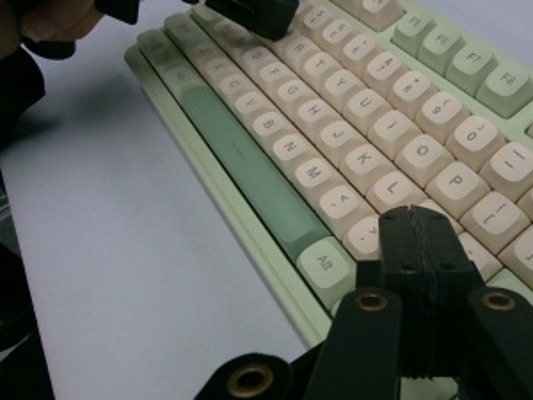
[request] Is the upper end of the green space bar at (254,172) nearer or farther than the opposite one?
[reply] farther
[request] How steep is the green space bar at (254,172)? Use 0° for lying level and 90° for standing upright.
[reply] 0°
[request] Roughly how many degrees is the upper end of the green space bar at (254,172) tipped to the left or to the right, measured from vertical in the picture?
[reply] 38° left
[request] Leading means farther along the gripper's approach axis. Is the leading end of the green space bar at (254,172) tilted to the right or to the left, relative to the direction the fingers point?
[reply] left
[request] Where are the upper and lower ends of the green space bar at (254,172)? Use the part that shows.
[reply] (188,88) and (312,247)
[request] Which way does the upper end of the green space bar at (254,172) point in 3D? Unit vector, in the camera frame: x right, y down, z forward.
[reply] (-0.45, -0.62, 0.64)
